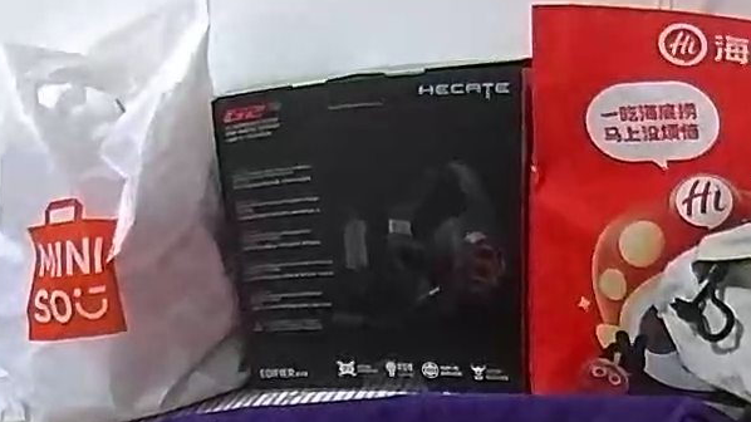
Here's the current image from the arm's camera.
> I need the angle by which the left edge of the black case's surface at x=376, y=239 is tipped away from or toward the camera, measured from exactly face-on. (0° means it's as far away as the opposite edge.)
away by 20°
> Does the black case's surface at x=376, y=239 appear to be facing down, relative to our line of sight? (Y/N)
Y
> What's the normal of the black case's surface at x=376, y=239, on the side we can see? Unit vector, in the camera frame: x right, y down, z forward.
x=-0.33, y=0.20, z=-0.92
